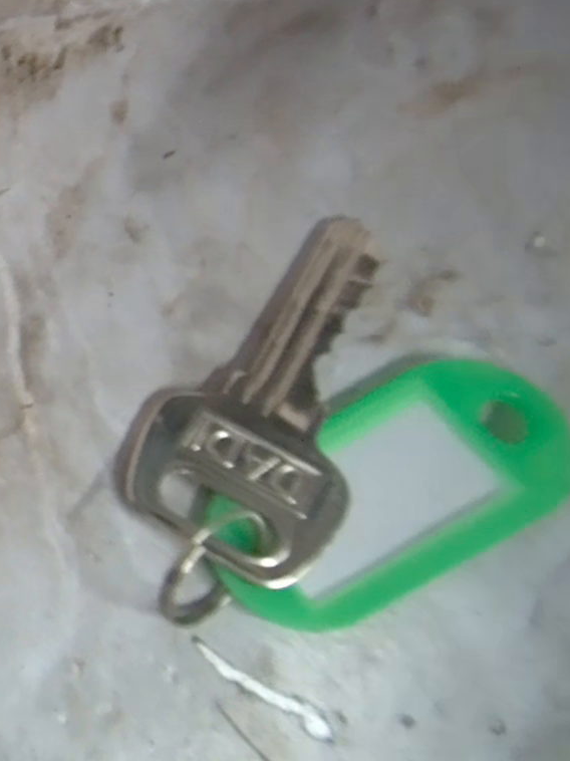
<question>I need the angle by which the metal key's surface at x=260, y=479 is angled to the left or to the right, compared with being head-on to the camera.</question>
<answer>to the right by 25 degrees</answer>
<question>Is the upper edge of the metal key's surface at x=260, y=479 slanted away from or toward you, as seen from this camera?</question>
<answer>away from me</answer>
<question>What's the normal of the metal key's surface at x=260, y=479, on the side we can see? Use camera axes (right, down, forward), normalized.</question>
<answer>x=0.43, y=-0.25, z=-0.87</answer>
